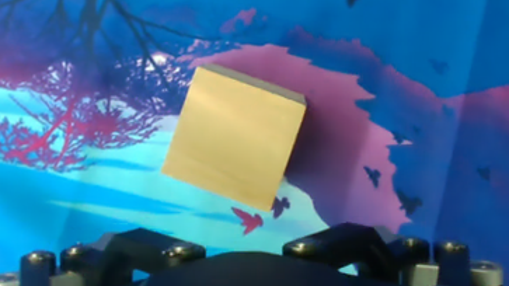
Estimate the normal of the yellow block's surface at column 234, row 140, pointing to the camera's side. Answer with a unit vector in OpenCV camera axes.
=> x=-0.10, y=0.10, z=-0.99
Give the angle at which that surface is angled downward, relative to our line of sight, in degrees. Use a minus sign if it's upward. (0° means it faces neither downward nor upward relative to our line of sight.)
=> 6
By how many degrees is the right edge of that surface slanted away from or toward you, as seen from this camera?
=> 7° toward me
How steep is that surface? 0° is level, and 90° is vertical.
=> 3°
